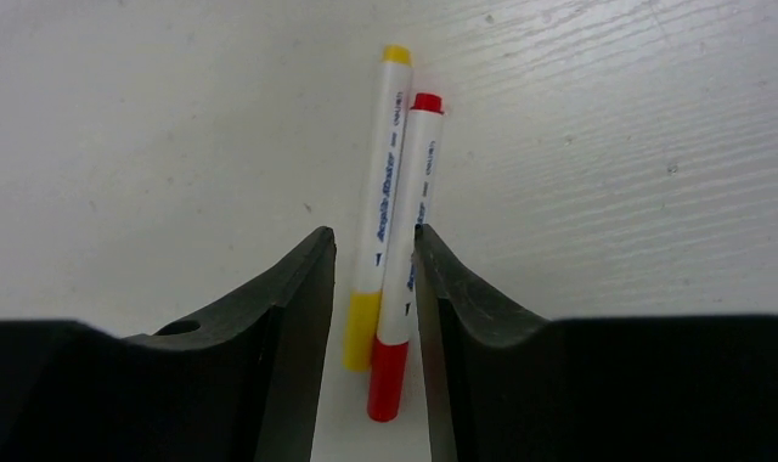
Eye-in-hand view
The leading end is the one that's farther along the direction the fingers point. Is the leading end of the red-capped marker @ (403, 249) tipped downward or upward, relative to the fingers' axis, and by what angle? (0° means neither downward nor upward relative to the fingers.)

40° upward.

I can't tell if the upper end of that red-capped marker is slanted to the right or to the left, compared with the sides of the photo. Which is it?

To the right.

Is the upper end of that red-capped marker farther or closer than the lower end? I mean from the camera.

Closer.

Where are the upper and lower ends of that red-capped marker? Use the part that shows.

(427, 93) and (377, 420)

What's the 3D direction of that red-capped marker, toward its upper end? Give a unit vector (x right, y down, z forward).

x=0.15, y=-0.98, z=-0.11

